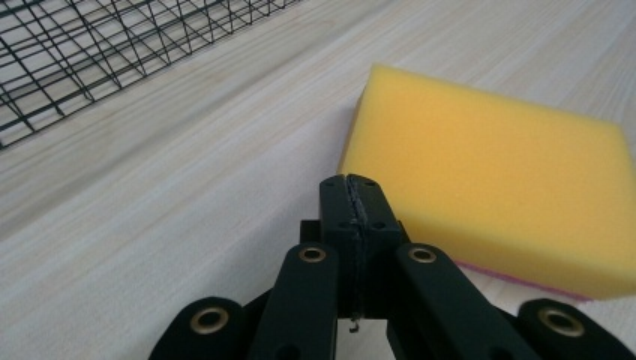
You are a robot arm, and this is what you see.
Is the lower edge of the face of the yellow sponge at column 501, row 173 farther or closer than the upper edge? Closer
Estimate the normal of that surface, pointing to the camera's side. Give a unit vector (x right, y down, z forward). x=0.06, y=-0.49, z=-0.87
